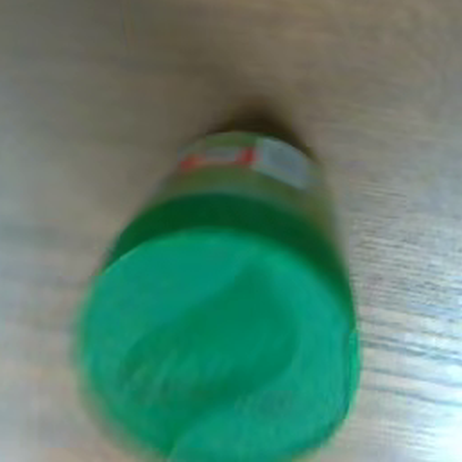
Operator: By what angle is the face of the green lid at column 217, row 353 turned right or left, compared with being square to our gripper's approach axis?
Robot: 5° left.
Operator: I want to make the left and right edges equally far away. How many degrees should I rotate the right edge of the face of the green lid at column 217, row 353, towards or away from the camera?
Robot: Turn it 8° away from the camera.
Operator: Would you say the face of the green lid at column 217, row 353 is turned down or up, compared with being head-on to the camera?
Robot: Down.
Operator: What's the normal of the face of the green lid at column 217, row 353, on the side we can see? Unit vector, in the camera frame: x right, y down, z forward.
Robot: [-0.10, 0.32, -0.94]
